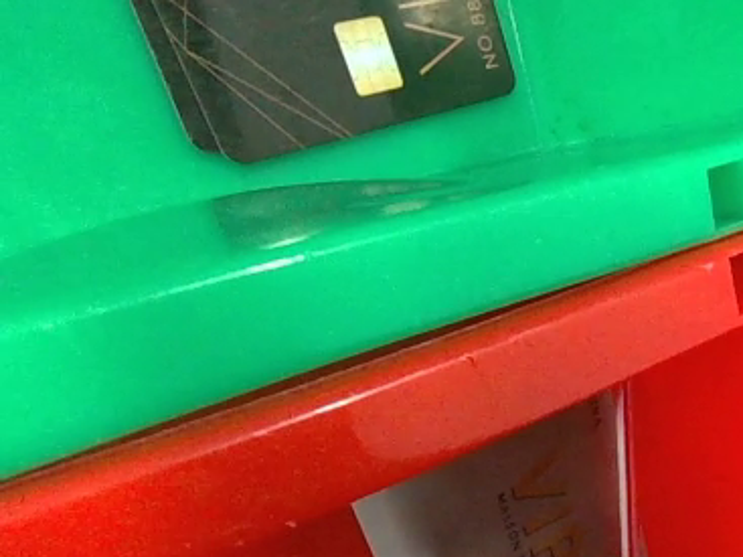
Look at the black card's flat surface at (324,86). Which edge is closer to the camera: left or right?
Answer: Left
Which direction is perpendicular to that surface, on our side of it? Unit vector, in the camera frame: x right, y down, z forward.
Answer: (0.32, 0.00, -0.95)
